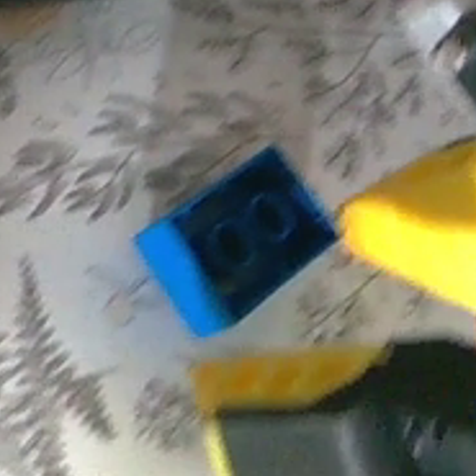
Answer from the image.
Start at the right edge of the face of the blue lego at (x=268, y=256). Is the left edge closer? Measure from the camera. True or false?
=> true
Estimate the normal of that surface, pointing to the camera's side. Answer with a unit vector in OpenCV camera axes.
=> x=0.53, y=-0.24, z=-0.82
